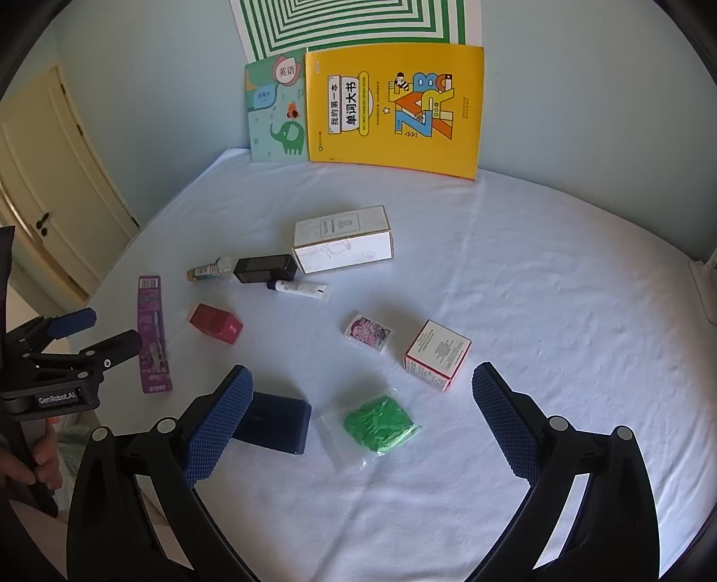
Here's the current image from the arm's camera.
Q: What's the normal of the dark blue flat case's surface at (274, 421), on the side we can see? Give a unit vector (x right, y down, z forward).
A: (-0.13, -0.58, -0.80)
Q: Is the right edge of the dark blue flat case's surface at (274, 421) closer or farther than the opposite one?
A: Closer.
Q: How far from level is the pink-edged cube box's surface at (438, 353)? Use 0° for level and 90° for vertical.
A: 1°.
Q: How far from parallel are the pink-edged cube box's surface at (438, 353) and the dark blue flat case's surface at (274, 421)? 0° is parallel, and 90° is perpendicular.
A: 2°.
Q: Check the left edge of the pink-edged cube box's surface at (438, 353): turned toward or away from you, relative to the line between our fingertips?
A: Away from me.
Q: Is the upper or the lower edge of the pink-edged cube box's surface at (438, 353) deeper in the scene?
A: The upper edge.
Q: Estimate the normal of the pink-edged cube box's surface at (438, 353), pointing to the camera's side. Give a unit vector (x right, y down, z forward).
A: (-0.16, -0.57, -0.81)
